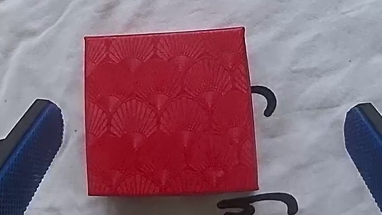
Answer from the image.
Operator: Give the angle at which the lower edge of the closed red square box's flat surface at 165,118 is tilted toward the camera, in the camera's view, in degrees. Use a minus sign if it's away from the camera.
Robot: 2
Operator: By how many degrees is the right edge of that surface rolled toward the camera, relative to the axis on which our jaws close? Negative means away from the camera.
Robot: 2
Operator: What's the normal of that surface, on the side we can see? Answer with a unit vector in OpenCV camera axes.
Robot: (-0.05, -0.06, -1.00)
